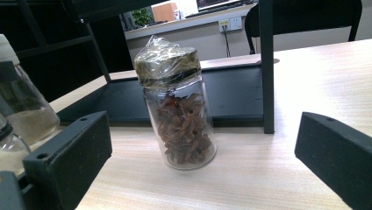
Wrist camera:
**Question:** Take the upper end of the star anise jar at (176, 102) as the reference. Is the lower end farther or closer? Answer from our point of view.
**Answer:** Farther

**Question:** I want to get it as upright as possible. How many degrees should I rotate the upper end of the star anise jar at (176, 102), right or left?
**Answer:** Turn it 1° left

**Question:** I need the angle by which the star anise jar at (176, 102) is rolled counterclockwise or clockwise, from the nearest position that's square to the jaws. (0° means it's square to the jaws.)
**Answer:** 11° counterclockwise

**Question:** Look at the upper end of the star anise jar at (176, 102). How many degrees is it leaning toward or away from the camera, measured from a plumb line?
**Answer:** 1° away

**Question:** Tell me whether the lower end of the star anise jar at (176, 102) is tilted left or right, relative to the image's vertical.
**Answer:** Right

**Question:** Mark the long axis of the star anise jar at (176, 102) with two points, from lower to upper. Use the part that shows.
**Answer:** (191, 169) and (161, 34)

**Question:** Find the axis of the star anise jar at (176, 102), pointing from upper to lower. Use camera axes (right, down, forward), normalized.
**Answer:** [0.18, 0.90, 0.39]

